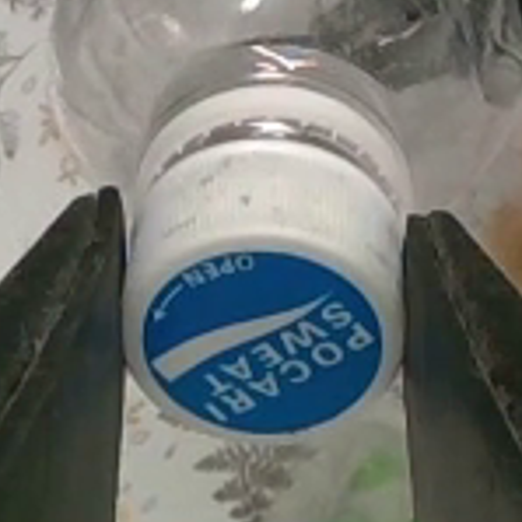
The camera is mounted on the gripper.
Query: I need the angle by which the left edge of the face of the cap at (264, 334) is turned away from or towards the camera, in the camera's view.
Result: Away from the camera by 3 degrees
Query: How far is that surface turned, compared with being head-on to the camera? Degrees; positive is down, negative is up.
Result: 40
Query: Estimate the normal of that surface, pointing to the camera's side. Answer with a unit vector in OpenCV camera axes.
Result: [-0.05, 0.60, -0.80]
